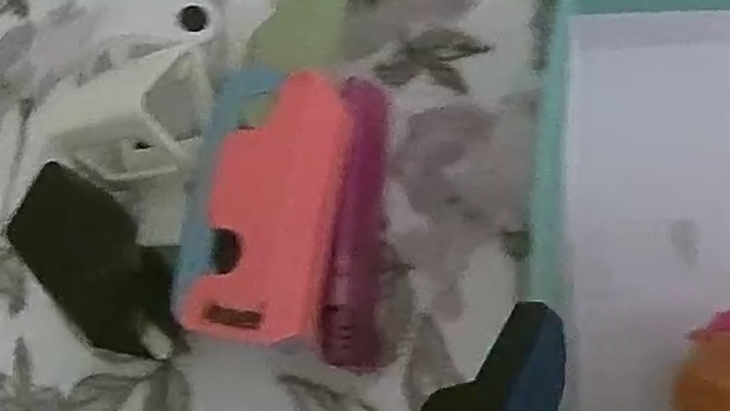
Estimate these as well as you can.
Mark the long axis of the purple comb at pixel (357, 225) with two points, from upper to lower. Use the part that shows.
(378, 82) and (346, 369)
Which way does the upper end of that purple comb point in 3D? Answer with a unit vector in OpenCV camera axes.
[0.13, -0.94, 0.31]
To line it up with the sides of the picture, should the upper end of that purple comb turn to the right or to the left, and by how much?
Turn it left by 6°.
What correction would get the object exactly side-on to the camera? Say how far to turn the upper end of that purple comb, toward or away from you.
Turn it toward me by 17°.
